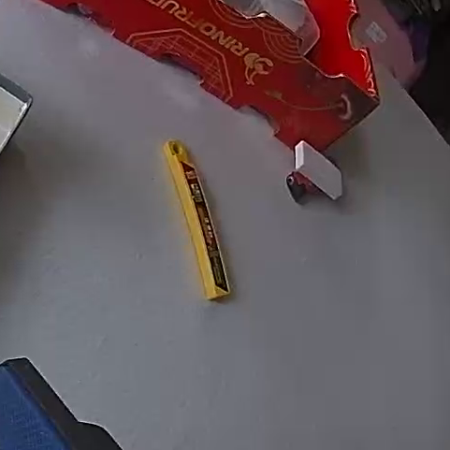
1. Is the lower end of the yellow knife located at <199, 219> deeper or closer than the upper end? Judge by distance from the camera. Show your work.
Ends: lower <220, 301>; upper <172, 139>
Axis, upper to lower (right, down, forward): (0.33, 0.92, -0.21)
Result: closer
